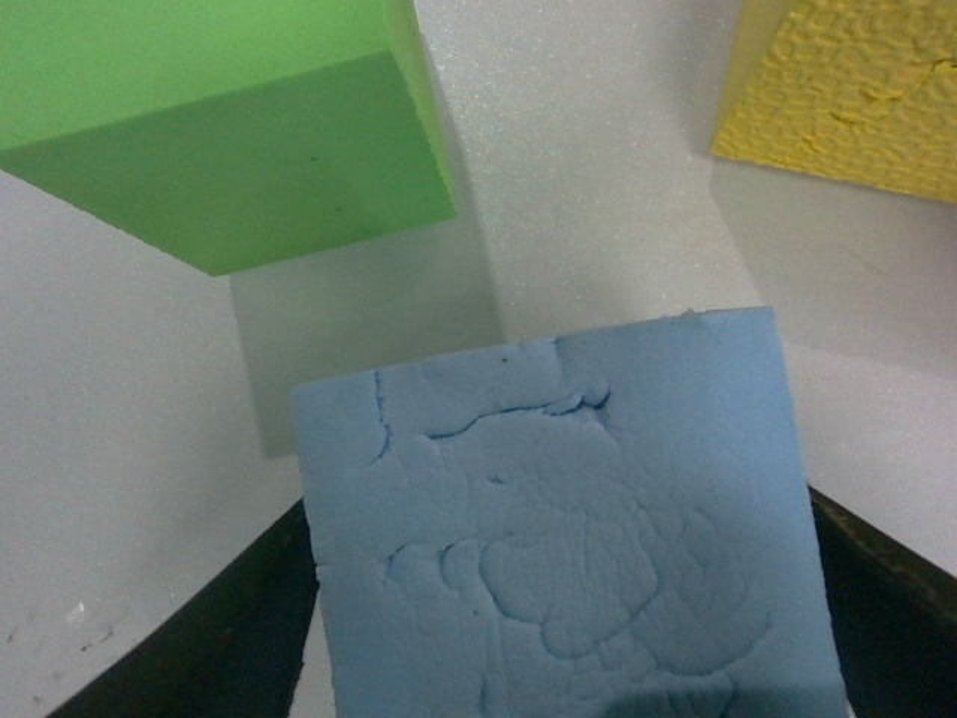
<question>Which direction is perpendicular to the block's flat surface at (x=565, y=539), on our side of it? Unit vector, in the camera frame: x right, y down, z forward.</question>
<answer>x=-0.10, y=-0.15, z=-0.98</answer>
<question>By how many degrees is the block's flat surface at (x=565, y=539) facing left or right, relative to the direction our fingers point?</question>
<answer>7° left</answer>
